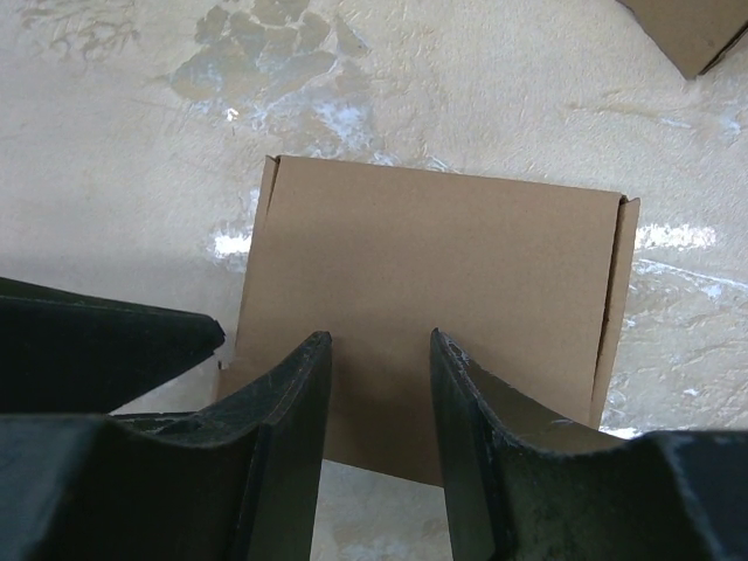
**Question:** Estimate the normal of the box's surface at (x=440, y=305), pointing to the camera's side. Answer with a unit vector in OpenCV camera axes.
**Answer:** x=-0.18, y=-0.15, z=-0.97

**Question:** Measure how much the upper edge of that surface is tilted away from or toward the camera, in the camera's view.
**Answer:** away by 6°

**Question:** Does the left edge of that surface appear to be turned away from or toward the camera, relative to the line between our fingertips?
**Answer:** away

